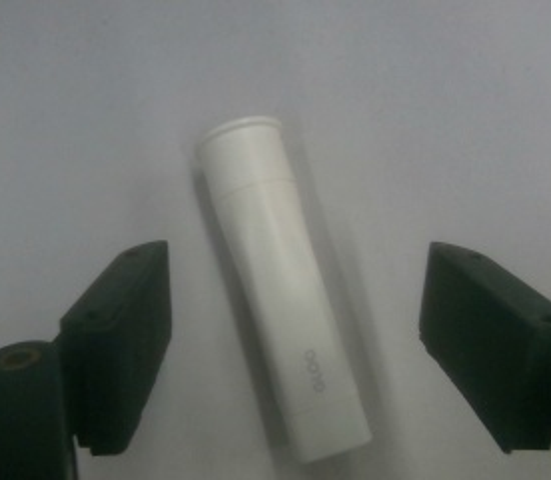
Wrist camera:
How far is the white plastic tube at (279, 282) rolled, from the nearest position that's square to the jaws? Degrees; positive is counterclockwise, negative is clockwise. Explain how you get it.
Ends: upper (229, 123); lower (334, 454)
Axis, lower to upper (right, down, forward): x=-0.30, y=-0.94, z=0.14
Fingers: x=-0.05, y=-0.31, z=0.95
Result: 19
